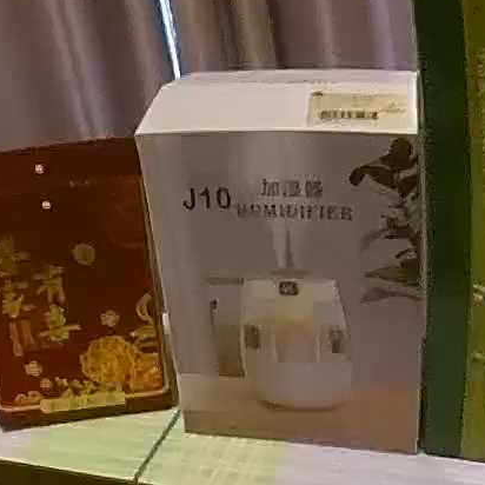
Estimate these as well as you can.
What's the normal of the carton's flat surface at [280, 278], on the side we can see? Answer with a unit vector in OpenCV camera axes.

x=-0.18, y=0.40, z=-0.90

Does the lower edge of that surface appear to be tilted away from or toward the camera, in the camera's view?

Away from the camera

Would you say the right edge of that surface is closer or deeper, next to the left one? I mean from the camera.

Closer

